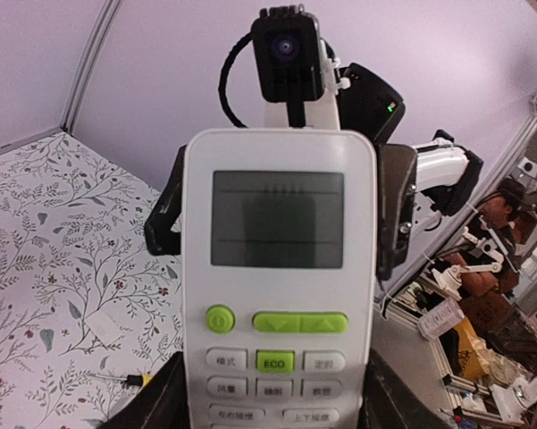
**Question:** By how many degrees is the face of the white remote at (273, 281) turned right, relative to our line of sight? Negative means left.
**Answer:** -2

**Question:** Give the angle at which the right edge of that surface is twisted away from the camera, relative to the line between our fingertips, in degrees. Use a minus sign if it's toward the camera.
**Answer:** -2

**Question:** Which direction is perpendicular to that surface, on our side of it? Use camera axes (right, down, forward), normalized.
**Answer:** [-0.06, -0.03, -1.00]

